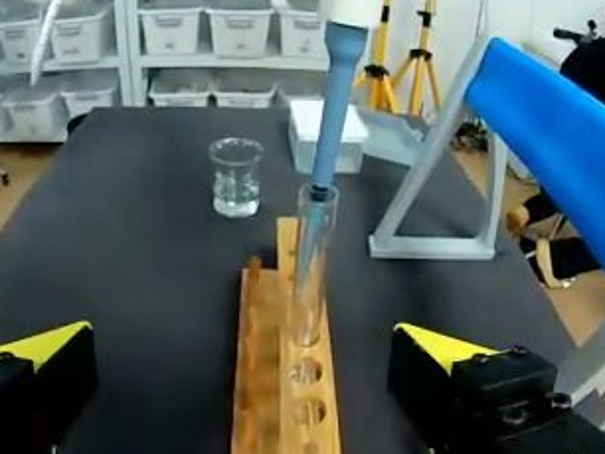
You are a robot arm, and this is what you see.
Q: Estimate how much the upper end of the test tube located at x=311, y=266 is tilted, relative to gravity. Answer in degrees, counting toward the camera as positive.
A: 1
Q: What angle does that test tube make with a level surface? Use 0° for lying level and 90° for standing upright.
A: 87 deg.
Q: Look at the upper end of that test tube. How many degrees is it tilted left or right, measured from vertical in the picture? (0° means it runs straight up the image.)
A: 6 deg right.
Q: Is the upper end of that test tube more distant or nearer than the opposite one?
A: Nearer.
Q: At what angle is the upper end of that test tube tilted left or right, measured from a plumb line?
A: 3 deg left.
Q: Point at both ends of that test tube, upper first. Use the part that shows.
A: x=318, y=185 and x=302, y=346
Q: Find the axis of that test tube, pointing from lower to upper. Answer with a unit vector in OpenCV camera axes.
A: (0.05, -0.77, -0.64)
